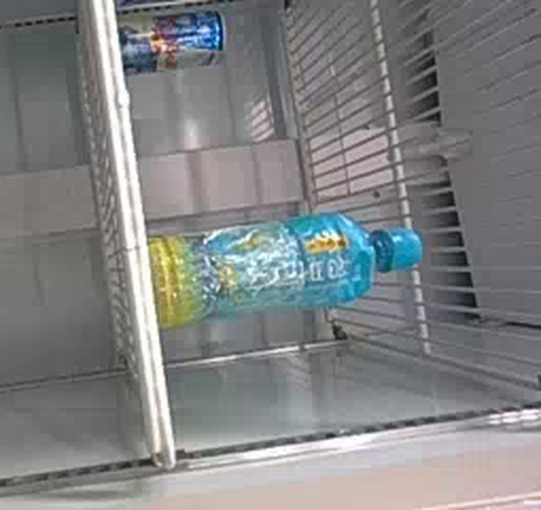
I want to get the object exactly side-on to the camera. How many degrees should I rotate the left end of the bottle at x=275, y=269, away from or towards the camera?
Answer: Turn it 25° away from the camera.
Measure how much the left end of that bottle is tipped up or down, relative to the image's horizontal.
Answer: 9° down.
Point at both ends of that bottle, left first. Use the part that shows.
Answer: x=153, y=287 and x=422, y=247
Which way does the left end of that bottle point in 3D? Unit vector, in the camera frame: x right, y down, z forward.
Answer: (-0.91, 0.14, -0.40)
